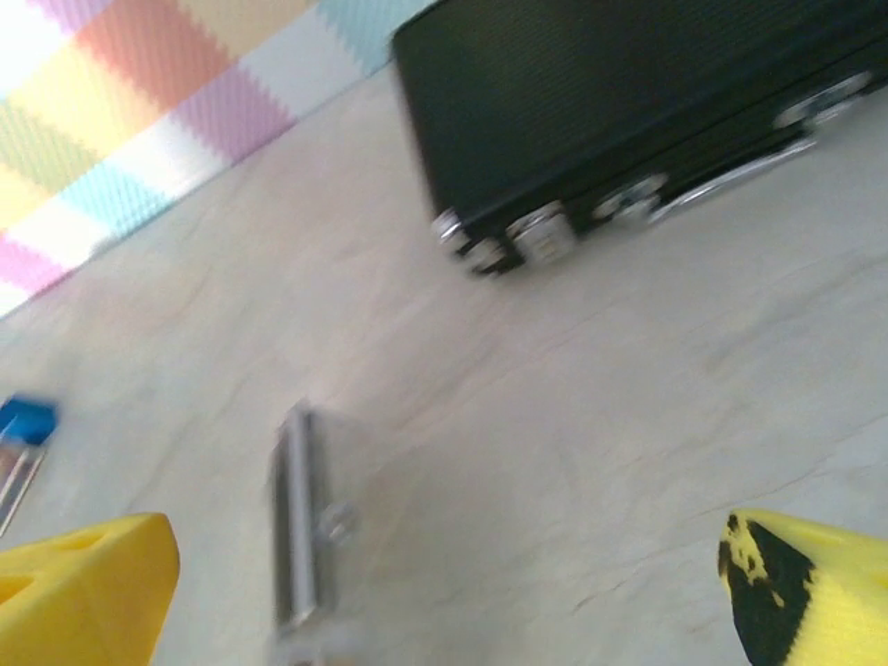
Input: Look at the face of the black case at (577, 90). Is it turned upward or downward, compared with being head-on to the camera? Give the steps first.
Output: Normal (right, down, forward): [-0.43, -0.36, -0.83]
Result: Up
